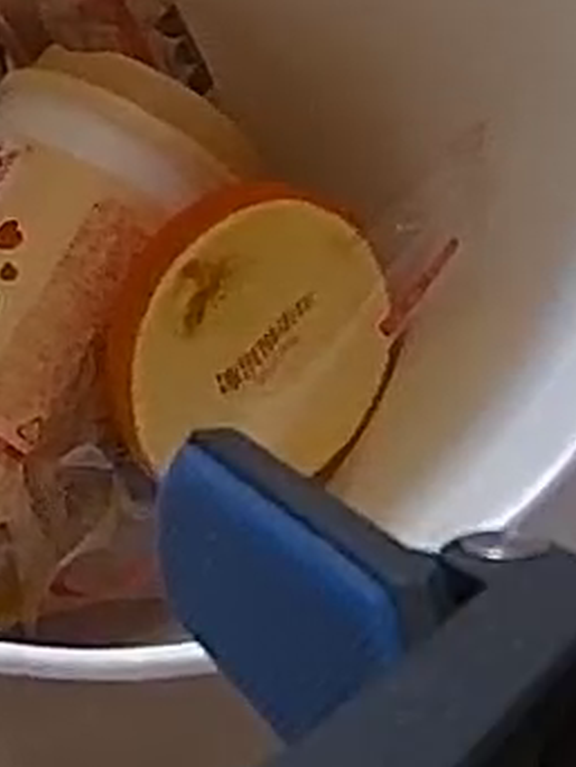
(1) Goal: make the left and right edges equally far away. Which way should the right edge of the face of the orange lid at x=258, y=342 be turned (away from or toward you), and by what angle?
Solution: turn it toward me by 15 deg
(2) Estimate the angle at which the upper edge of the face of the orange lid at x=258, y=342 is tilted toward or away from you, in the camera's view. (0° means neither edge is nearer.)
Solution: toward me by 4 deg
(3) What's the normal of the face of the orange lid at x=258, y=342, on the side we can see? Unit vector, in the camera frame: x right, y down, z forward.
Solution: [0.27, 0.08, -0.96]
